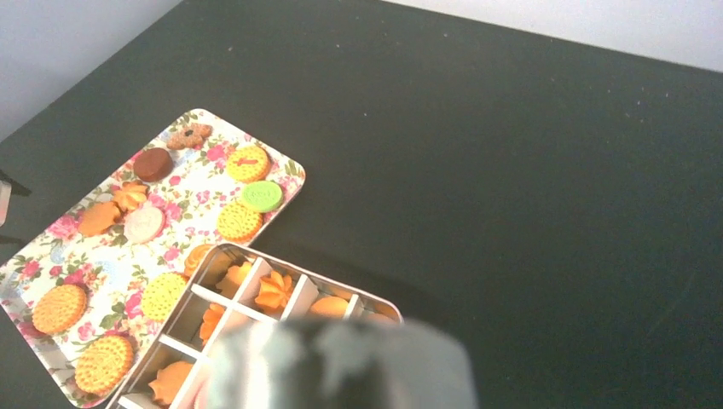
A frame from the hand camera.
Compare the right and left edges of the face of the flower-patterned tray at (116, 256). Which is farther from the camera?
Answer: The left edge
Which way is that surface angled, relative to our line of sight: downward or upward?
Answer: Upward
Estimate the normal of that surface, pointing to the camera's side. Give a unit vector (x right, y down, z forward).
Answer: x=-0.12, y=-0.51, z=-0.85
